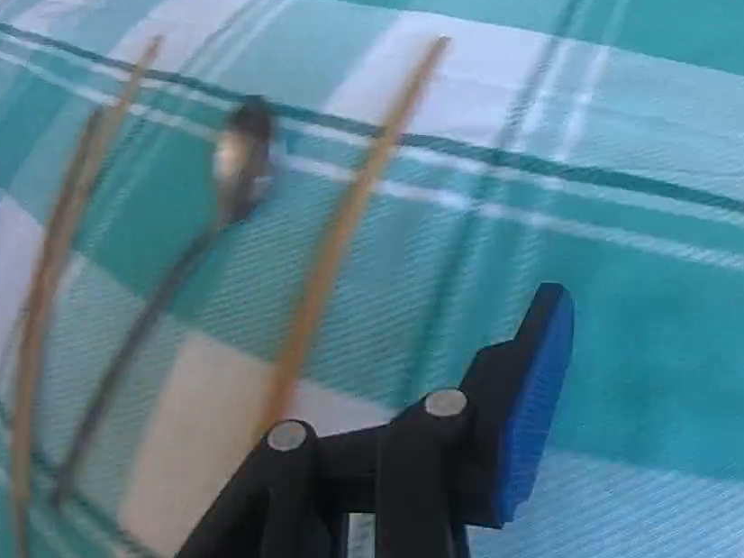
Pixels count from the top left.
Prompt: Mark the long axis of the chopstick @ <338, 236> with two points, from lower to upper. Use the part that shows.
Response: <263, 446> and <443, 35>

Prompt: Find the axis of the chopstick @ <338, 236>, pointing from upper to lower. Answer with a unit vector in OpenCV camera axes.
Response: [-0.35, 0.86, -0.38]

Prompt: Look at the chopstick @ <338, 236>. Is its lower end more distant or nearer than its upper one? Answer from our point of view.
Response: Nearer

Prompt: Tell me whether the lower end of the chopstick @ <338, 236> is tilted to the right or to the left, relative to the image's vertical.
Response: Left

